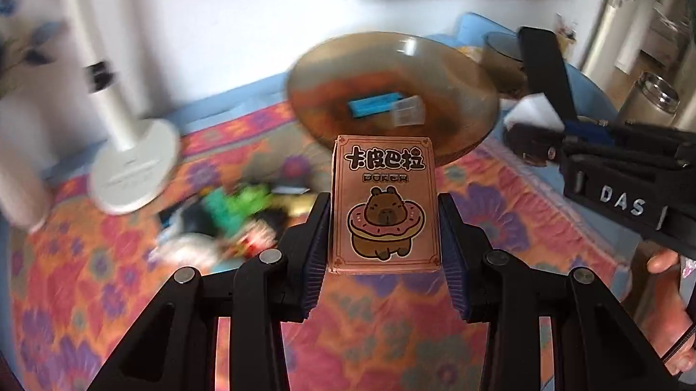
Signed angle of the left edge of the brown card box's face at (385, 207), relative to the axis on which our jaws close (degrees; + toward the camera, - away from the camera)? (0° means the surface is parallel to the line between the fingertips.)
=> 1
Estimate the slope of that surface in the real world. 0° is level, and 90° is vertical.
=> 17°
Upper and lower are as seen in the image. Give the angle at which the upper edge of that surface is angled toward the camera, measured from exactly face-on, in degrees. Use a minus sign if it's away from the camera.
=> -16
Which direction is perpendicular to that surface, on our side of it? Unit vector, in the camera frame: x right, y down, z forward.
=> (-0.08, -0.31, -0.95)
